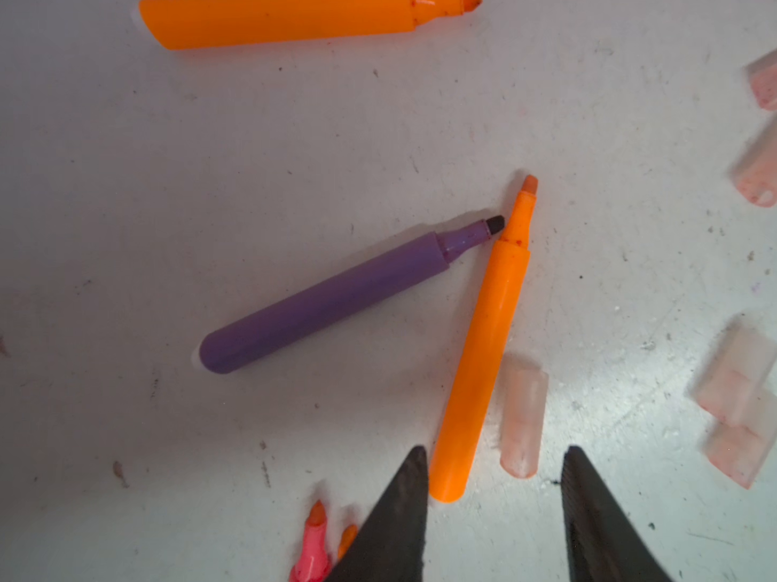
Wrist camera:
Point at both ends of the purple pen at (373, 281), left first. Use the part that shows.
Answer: (202, 363) and (504, 218)
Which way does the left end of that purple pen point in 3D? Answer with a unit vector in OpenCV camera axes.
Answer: (-0.88, 0.40, 0.26)
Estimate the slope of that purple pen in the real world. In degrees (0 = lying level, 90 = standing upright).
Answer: 0 deg.
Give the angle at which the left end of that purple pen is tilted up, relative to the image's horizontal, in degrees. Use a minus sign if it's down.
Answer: -25
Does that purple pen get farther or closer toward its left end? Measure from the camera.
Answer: Farther.
